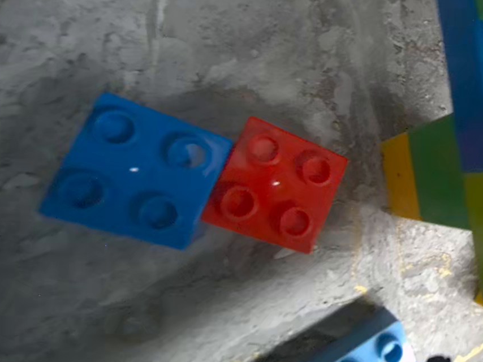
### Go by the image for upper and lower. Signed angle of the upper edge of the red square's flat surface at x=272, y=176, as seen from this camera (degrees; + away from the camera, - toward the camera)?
1

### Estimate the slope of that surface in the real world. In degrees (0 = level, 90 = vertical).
3°.

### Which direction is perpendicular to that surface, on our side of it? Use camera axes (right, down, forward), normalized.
(-0.10, -0.02, -0.99)

